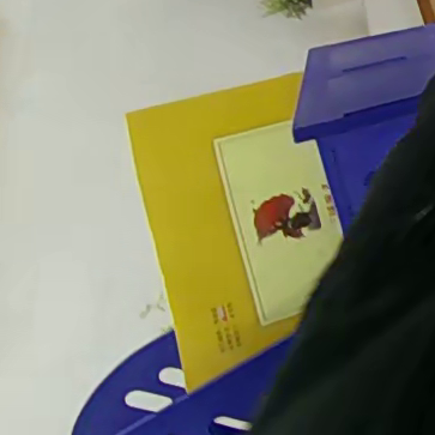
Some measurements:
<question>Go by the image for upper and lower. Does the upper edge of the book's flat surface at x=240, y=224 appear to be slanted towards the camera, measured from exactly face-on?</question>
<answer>Yes.</answer>
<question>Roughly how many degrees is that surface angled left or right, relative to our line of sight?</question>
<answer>18° left.</answer>
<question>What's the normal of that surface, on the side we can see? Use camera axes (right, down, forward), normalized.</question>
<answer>x=-0.33, y=0.13, z=-0.94</answer>
